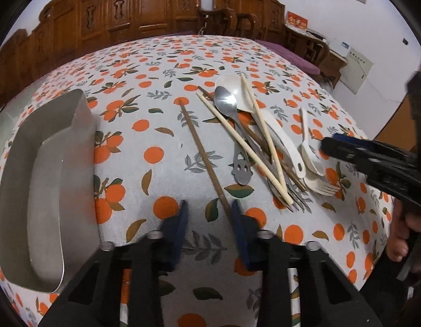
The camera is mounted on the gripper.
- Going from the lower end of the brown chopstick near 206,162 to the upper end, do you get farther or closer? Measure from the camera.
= Farther
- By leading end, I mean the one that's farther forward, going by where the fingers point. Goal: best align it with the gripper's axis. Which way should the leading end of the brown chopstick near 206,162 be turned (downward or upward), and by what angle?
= Turn it 43° down
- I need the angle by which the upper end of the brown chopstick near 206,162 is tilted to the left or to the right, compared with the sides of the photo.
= 24° left
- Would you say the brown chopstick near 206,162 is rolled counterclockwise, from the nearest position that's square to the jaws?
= Yes
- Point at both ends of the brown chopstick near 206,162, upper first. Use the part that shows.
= 180,101 and 233,223
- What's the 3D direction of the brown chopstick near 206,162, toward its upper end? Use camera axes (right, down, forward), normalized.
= x=-0.36, y=-0.80, z=0.48
